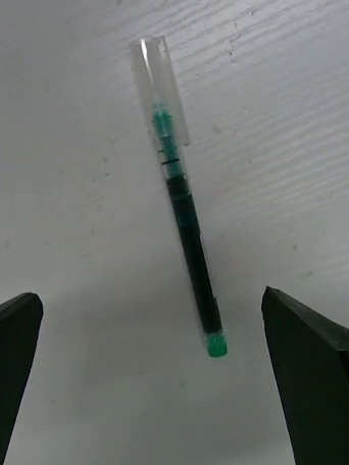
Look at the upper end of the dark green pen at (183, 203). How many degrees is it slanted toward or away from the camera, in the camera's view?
5° toward the camera
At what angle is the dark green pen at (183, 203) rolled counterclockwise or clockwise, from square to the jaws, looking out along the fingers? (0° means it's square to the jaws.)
16° counterclockwise
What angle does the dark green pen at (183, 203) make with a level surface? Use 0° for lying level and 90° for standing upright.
2°
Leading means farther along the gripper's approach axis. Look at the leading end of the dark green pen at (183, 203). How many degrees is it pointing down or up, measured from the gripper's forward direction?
50° up
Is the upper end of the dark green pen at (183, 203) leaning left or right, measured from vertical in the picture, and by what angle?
13° left
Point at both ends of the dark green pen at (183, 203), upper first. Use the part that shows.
(145, 38) and (218, 356)
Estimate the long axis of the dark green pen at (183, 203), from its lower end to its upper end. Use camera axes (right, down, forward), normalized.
(-0.23, -0.96, -0.14)
